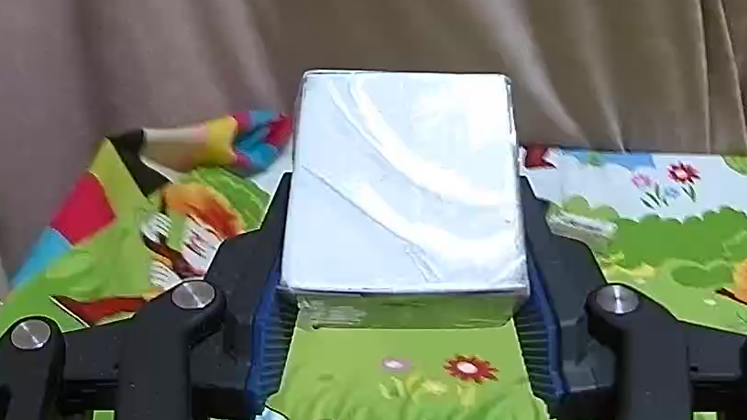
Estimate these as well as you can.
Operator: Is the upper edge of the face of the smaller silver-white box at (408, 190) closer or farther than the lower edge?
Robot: farther
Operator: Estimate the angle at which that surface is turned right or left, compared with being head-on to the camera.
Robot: 1 degree left
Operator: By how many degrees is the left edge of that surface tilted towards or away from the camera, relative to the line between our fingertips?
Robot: 3 degrees away from the camera
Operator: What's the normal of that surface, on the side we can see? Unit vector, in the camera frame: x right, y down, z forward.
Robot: x=-0.07, y=-0.34, z=-0.94
